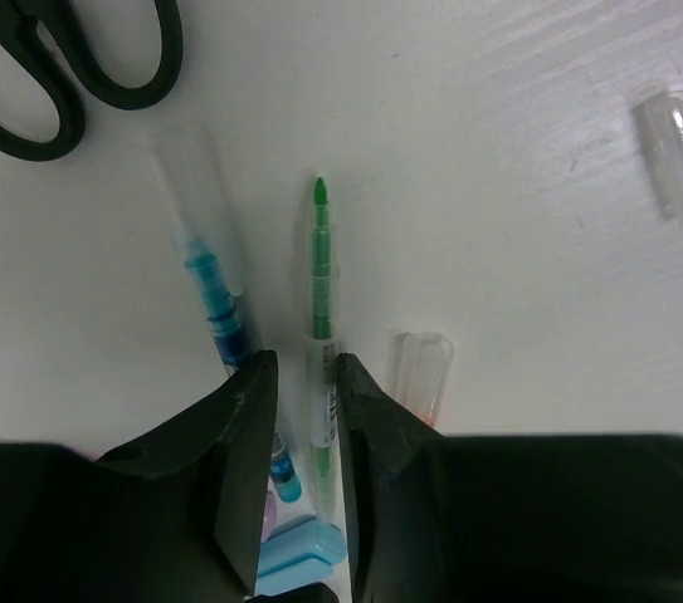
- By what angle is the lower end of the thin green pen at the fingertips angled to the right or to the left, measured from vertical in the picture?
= right by 1°
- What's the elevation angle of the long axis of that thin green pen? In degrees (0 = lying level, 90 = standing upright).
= 0°
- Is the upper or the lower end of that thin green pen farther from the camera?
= lower
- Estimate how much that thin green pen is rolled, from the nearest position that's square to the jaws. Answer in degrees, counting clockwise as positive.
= 0
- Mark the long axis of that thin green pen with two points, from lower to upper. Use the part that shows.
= column 323, row 520 and column 320, row 178
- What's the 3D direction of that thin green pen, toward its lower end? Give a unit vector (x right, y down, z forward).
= x=-0.02, y=0.81, z=0.59
